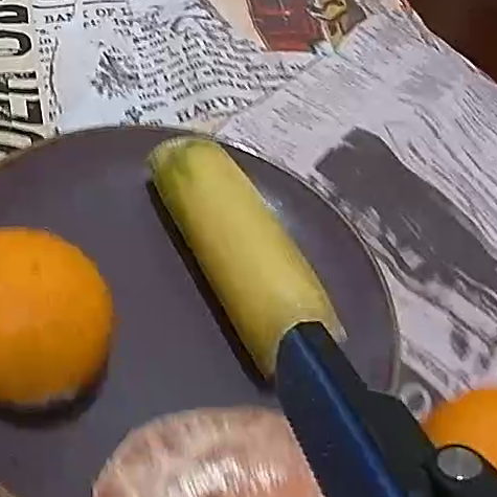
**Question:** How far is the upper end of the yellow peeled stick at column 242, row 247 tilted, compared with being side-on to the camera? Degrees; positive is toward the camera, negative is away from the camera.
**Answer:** -29

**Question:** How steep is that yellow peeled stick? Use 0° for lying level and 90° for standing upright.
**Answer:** 0 deg

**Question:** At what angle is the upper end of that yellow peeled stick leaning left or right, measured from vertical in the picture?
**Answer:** 33 deg left

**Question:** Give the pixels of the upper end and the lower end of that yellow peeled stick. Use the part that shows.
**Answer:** column 168, row 138 and column 312, row 357

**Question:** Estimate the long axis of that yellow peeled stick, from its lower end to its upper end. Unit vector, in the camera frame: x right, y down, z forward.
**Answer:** x=-0.50, y=-0.74, z=0.46

